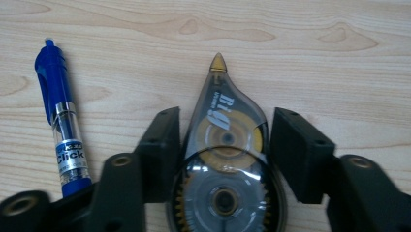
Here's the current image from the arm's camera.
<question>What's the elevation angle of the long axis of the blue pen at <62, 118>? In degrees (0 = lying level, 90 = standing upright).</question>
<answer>0 deg.</answer>
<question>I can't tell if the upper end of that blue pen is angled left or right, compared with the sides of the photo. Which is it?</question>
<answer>Left.</answer>
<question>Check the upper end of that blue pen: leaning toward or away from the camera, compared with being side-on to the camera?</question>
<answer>Away from the camera.</answer>
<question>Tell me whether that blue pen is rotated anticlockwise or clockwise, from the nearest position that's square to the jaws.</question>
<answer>Anticlockwise.</answer>
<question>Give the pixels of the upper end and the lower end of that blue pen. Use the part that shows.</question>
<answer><43, 39> and <79, 191></answer>
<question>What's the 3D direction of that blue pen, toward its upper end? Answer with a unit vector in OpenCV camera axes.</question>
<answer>(-0.45, -0.81, 0.37)</answer>
